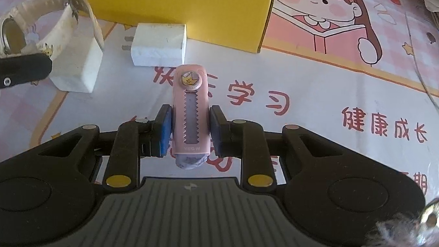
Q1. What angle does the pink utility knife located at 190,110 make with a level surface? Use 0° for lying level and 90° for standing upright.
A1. 8°.

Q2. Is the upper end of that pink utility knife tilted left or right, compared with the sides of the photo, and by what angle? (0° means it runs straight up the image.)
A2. 0°.

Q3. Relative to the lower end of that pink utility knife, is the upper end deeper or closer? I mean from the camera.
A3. Deeper.

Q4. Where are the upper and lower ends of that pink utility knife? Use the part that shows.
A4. 190,64 and 189,155

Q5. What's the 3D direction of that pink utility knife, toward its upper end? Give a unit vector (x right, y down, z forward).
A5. (-0.04, -0.97, 0.25)

